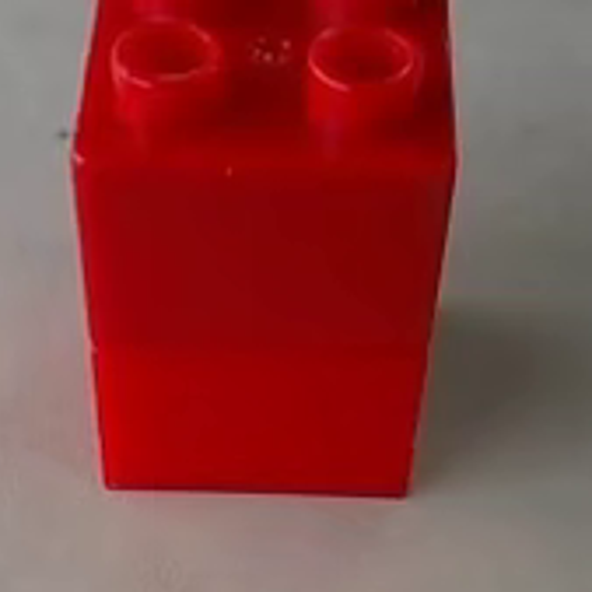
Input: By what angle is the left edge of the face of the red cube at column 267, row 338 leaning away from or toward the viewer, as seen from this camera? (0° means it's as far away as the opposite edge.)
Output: 4 degrees away
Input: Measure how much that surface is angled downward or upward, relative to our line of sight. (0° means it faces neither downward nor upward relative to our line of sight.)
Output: 40 degrees down
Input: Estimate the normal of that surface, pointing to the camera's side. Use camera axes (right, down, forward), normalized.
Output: [-0.05, 0.63, -0.78]
